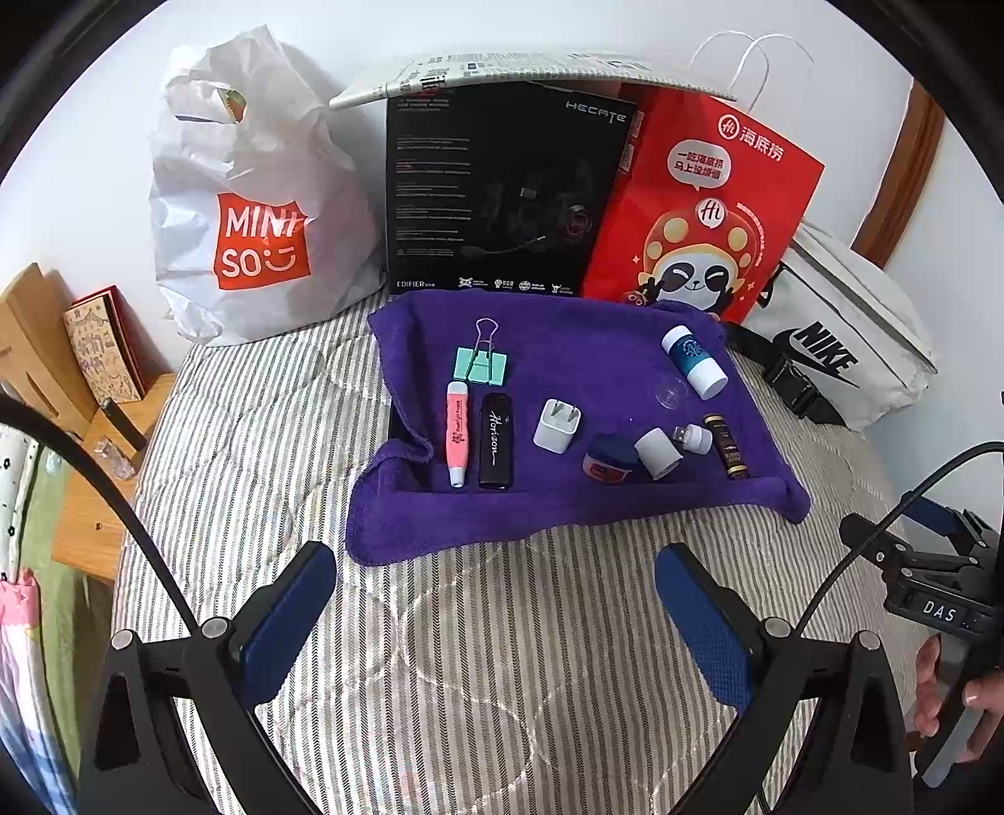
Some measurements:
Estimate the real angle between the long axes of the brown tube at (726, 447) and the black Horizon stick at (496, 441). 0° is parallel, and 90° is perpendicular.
10 degrees.
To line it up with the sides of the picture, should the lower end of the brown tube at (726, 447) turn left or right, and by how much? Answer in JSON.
{"turn": "left", "degrees": 25}
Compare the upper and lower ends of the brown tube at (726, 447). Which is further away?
Upper.
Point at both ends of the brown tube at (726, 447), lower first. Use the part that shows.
(742, 481) and (710, 413)
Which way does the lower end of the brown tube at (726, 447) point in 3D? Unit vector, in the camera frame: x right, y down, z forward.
x=0.16, y=0.78, z=-0.60
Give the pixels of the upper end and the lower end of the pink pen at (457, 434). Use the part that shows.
(457, 381) and (457, 488)
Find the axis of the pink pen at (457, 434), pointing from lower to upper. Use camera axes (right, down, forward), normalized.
x=-0.06, y=-0.81, z=0.58
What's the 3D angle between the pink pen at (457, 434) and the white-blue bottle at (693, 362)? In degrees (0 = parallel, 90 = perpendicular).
18 degrees.
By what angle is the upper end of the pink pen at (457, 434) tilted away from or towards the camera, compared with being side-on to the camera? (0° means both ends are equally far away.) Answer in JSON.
{"direction": "away", "degrees": 33}
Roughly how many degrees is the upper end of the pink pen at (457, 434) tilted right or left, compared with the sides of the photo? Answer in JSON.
{"direction": "none", "degrees": 0}
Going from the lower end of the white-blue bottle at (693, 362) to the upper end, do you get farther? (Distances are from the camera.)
Yes.
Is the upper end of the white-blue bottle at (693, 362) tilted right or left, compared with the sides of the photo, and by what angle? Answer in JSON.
{"direction": "left", "degrees": 38}
